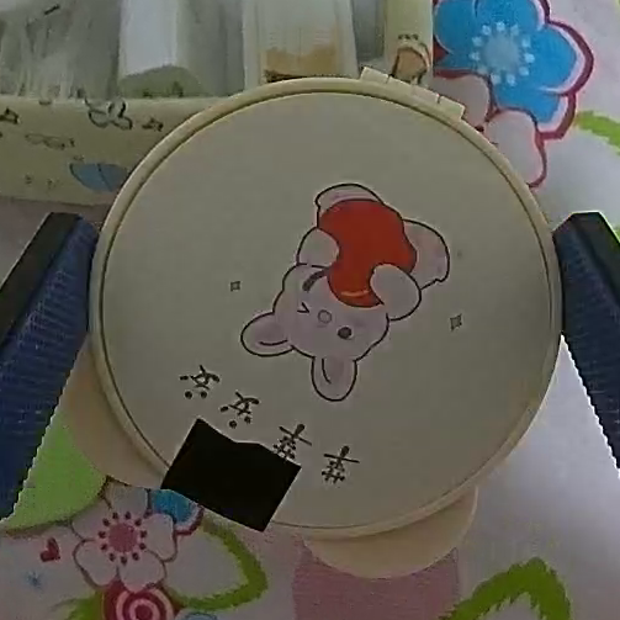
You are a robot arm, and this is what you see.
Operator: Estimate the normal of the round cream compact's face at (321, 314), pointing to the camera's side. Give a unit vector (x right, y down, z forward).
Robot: x=-0.04, y=0.08, z=-1.00
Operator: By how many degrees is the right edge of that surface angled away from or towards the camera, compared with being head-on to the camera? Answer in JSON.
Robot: {"direction": "towards", "degrees": 1}
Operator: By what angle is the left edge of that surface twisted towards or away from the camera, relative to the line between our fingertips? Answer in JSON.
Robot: {"direction": "away", "degrees": 1}
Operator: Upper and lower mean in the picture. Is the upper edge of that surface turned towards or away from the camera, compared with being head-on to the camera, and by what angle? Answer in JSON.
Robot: {"direction": "towards", "degrees": 5}
